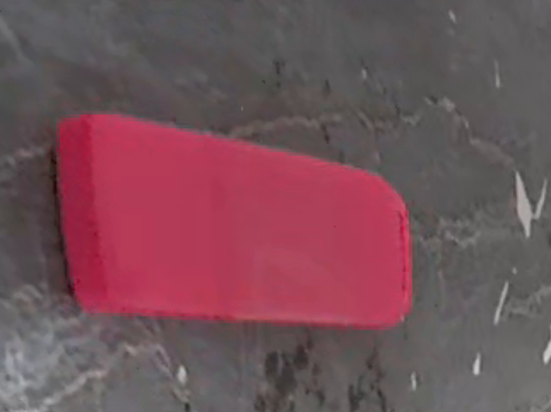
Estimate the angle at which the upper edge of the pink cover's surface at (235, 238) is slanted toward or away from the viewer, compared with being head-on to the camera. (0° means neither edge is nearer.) away from the viewer by 5 degrees
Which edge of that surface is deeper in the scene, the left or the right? the right edge
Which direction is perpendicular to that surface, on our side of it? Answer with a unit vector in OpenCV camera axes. x=0.75, y=-0.06, z=-0.66
